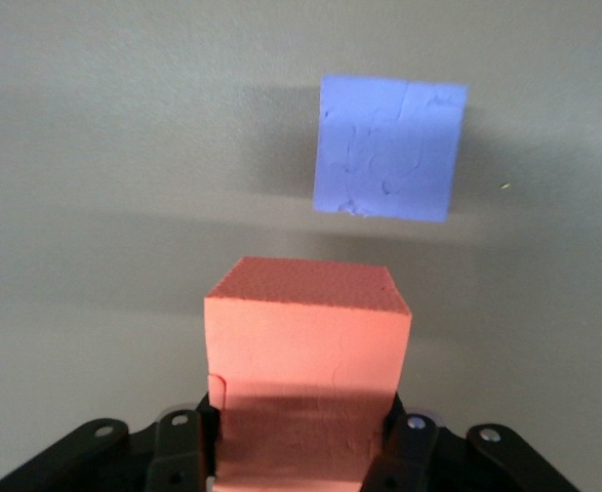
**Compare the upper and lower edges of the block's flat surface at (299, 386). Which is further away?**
lower

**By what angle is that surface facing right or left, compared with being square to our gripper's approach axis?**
1° right

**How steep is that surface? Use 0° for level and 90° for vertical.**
3°

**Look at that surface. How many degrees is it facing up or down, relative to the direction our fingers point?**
9° down

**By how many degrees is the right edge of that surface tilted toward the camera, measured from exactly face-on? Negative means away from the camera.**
4

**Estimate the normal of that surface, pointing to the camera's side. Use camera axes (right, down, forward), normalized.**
[-0.06, 0.24, -0.97]

